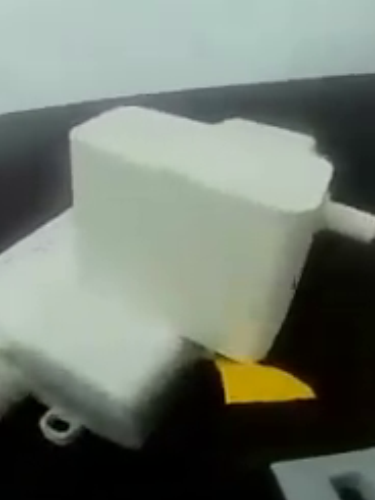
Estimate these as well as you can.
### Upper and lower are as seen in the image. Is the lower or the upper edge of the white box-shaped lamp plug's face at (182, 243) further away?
Lower

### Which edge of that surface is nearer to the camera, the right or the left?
Right

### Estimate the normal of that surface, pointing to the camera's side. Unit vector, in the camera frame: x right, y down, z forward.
x=-0.44, y=0.50, z=-0.75

